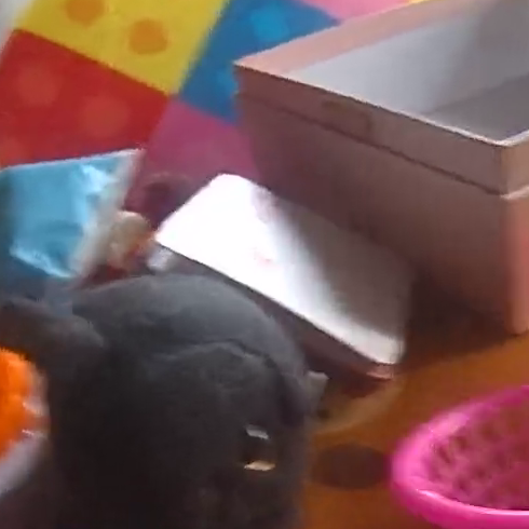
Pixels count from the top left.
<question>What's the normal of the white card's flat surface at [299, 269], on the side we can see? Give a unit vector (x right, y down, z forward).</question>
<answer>[0.41, -0.79, -0.45]</answer>
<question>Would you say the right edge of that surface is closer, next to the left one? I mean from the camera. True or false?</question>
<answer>false</answer>
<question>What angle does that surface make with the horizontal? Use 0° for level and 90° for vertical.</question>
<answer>38°</answer>
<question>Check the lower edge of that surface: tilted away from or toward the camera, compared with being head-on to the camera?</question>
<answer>toward the camera</answer>
